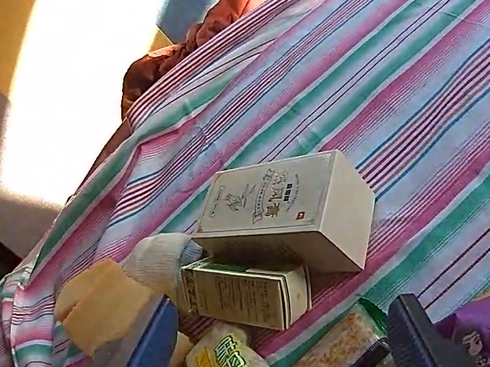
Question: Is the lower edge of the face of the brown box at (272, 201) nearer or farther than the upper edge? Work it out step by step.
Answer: Normal (right, down, forward): x=-0.61, y=-0.51, z=-0.60
Result: nearer

